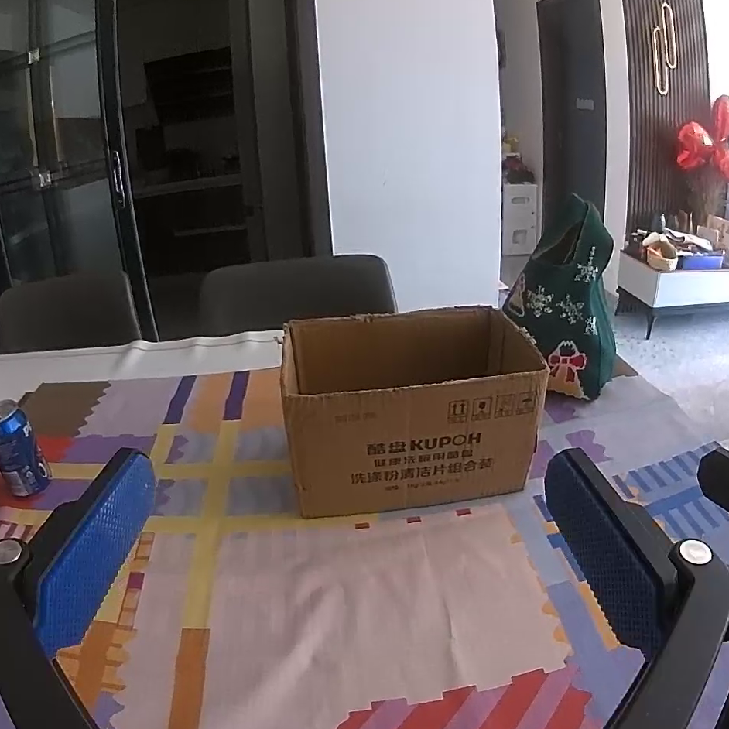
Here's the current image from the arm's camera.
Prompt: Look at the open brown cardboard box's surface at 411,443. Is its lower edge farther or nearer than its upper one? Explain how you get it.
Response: Normal (right, down, forward): [0.09, 0.51, -0.85]
Result: farther

